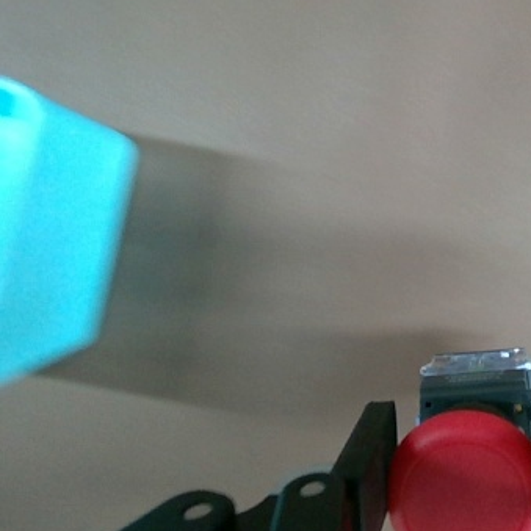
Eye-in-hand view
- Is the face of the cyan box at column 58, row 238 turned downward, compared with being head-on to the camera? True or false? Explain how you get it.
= Normal (right, down, forward): [0.94, 0.21, -0.27]
Result: true
